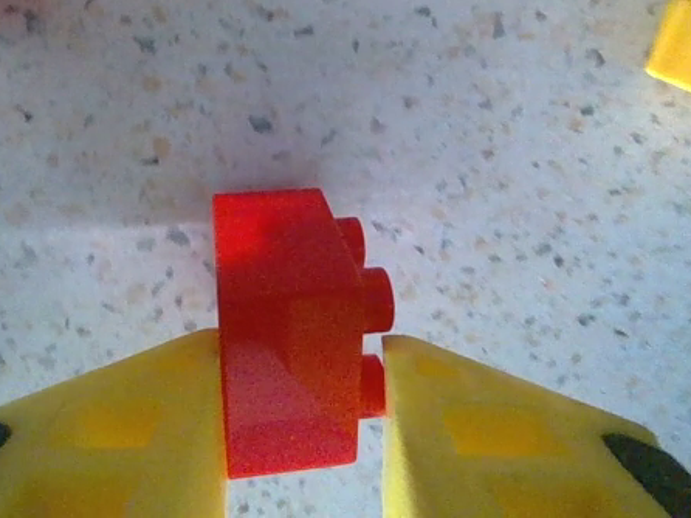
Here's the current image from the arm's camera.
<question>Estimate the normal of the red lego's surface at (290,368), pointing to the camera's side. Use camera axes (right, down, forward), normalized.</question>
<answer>(0.22, 0.49, -0.84)</answer>
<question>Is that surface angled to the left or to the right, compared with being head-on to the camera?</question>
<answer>Right</answer>
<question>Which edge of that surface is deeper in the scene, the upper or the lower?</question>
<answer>Lower</answer>
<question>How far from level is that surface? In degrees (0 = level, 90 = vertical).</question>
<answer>6 degrees</answer>
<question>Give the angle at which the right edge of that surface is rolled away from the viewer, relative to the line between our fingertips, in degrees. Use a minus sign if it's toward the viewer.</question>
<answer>9</answer>
